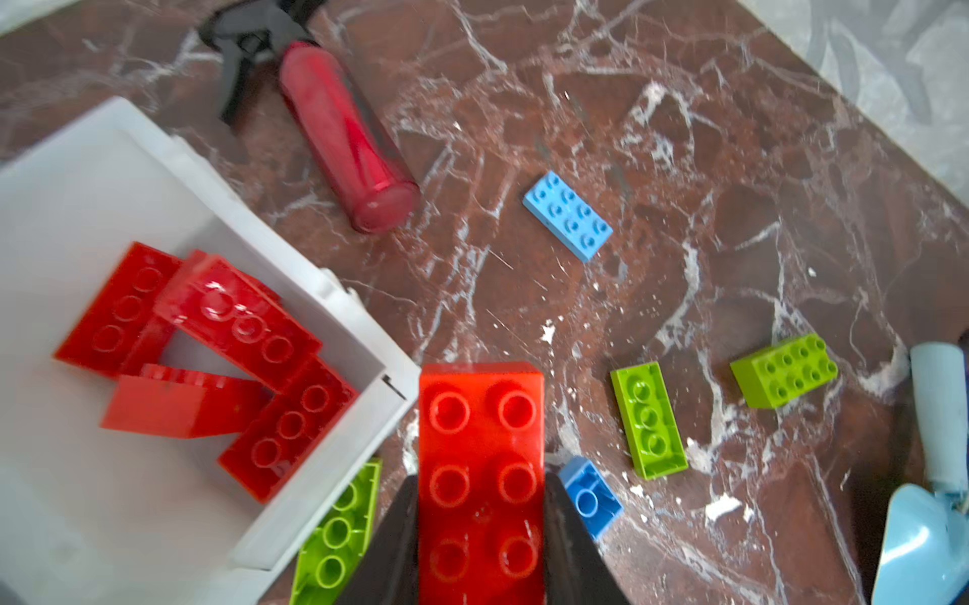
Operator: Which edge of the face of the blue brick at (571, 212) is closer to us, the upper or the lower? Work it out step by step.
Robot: Normal (right, down, forward): x=0.14, y=-0.23, z=-0.96
Result: lower
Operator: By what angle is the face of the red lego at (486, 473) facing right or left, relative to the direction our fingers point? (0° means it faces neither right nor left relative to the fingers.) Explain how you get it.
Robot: Normal (right, down, forward): x=0.07, y=-0.07, z=-0.99
Fingers: x=-0.02, y=-0.45, z=0.89
Result: right by 4 degrees
